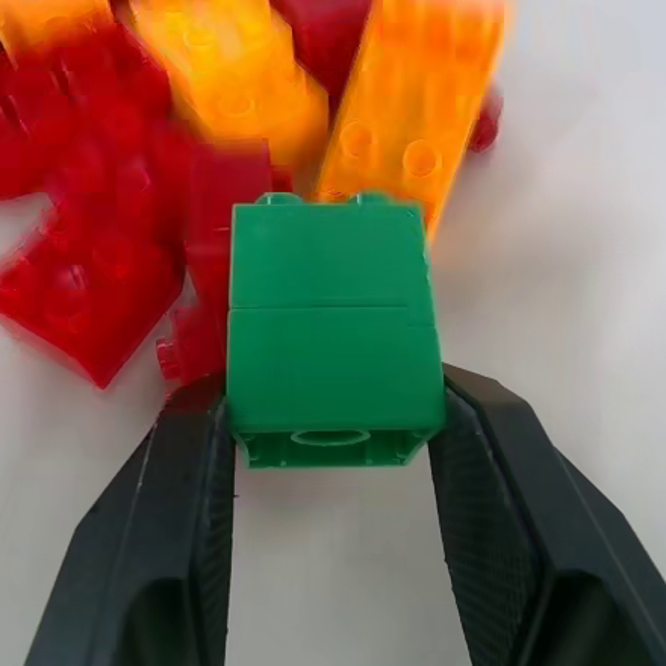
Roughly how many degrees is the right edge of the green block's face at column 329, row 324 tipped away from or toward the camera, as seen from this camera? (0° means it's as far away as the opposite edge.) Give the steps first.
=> Normal (right, down, forward): [0.01, -0.38, -0.92]
Result: 0°
